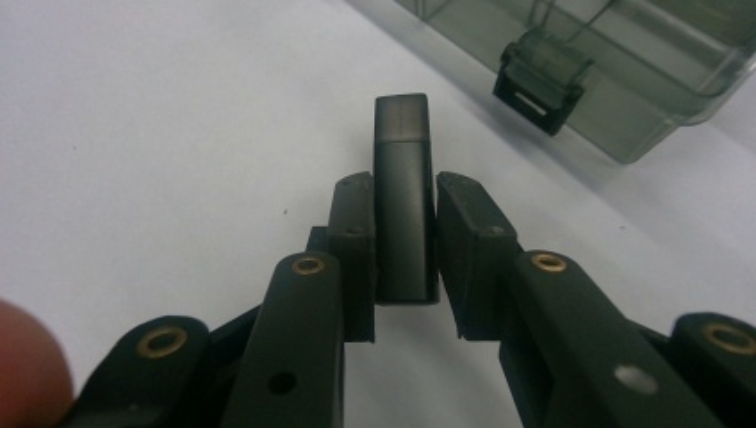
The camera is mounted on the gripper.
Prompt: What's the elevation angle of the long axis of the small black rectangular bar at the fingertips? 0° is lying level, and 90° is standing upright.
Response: 0 degrees

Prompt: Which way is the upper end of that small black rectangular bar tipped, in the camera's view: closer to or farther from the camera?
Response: farther

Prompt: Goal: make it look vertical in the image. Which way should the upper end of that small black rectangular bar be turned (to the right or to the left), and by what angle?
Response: turn it right by 2 degrees

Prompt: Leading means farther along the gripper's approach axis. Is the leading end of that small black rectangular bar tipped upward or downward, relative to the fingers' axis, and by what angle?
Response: up by 54 degrees

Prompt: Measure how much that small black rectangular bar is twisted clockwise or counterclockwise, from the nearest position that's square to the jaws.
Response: CCW by 1 degree

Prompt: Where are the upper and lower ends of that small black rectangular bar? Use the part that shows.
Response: (401, 96) and (408, 304)

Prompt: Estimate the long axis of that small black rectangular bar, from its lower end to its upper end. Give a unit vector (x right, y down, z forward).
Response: (-0.01, -0.95, 0.31)

